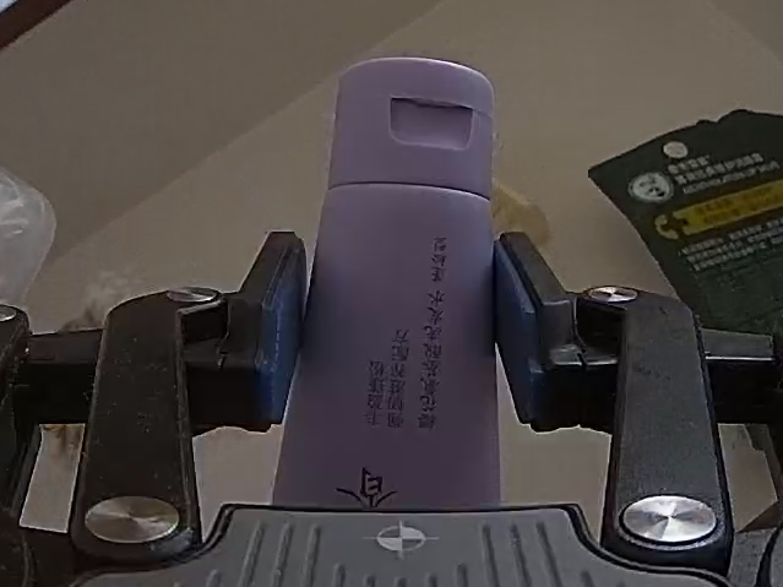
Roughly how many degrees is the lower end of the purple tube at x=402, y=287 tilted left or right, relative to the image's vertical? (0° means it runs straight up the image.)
left by 2 degrees
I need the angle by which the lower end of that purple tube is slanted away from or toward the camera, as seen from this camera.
toward by 18 degrees
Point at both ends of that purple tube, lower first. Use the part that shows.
x=392, y=514 and x=411, y=58
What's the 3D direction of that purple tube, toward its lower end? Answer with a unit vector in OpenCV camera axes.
[-0.04, 0.96, -0.29]
